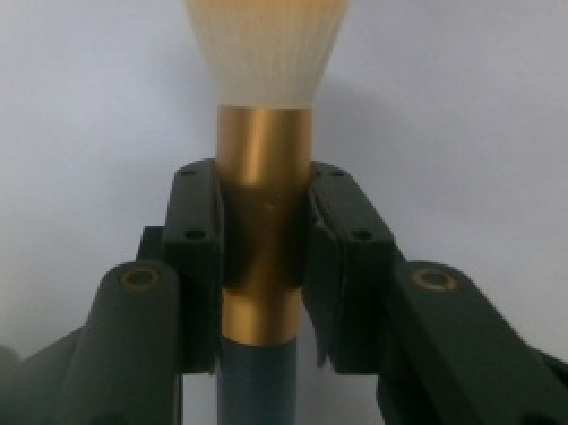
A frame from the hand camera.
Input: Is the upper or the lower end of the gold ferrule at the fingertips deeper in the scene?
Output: lower
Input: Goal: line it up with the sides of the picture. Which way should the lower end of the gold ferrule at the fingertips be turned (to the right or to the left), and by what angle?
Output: turn it 1° right
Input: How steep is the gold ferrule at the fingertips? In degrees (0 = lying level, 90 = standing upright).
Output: 16°
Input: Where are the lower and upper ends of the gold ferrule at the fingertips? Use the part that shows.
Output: 260,345 and 264,108
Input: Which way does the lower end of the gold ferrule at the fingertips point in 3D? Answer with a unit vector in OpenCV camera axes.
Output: (-0.03, 0.95, 0.31)
